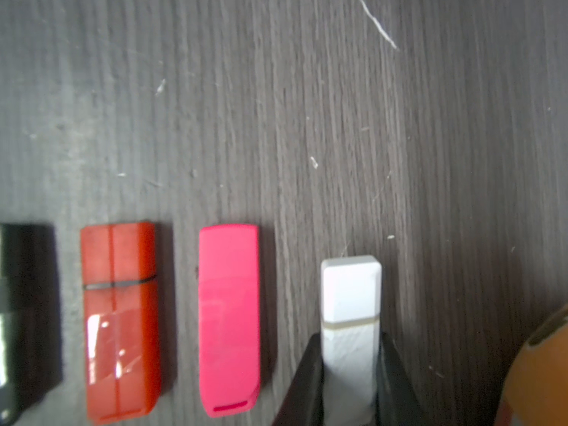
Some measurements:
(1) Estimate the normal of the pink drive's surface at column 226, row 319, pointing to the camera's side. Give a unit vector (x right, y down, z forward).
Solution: [-0.03, 0.01, -1.00]
